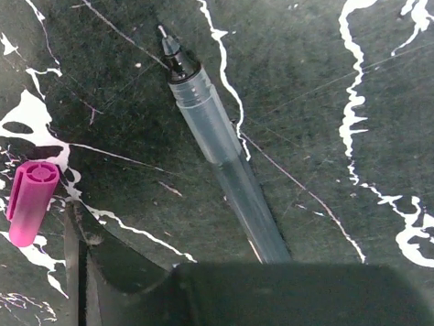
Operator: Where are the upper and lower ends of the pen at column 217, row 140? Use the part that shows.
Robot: column 161, row 24 and column 277, row 265
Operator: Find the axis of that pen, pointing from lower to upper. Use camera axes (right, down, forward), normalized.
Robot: [-0.31, -0.68, -0.66]
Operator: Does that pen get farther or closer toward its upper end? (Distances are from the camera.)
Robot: Closer.
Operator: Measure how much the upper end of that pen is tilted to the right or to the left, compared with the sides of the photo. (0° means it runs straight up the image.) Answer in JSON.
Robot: {"direction": "left", "degrees": 26}
